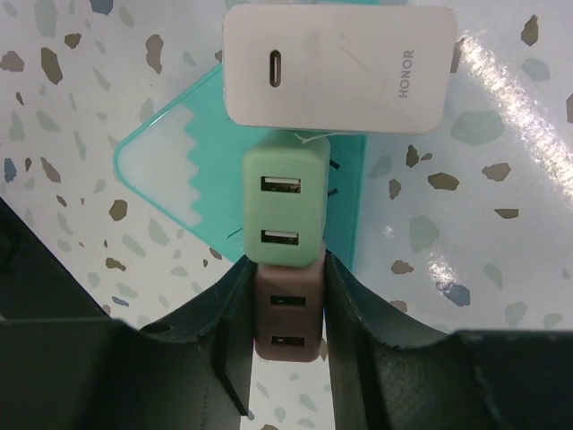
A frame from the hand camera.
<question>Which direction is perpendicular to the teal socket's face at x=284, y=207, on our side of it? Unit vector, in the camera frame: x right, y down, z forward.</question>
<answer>(-0.11, 0.38, -0.92)</answer>
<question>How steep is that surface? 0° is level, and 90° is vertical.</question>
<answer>13 degrees.</answer>
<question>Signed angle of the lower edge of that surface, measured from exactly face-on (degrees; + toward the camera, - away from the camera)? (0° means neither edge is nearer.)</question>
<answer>-21</answer>
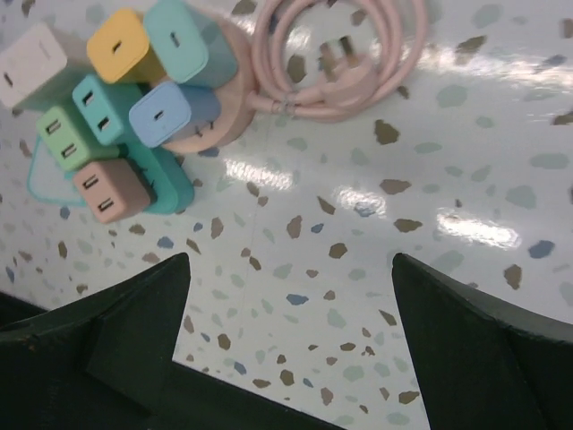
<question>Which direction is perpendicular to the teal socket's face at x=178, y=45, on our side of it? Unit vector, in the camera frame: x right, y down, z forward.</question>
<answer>(-0.26, 0.24, -0.94)</answer>
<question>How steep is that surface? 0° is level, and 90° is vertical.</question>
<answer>4 degrees.</answer>
